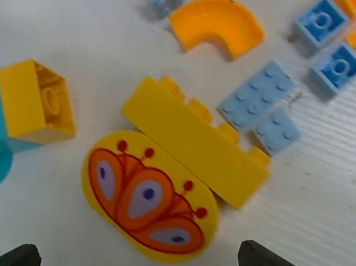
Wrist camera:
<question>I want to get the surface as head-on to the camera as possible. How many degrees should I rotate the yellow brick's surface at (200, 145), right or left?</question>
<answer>turn it 6 degrees right</answer>
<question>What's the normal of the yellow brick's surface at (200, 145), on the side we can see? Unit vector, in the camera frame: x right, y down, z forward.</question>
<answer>(-0.16, -0.16, -0.97)</answer>
